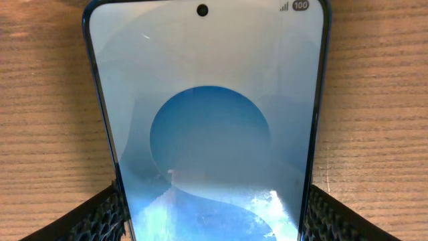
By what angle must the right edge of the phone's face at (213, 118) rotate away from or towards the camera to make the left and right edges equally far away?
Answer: turn it 2 deg away from the camera
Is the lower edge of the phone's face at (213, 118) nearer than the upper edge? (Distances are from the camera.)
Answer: nope
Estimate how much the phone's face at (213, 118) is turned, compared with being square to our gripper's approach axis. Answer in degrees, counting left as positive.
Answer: 1
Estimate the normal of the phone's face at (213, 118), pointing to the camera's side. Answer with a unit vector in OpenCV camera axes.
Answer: x=-0.03, y=0.31, z=-0.95
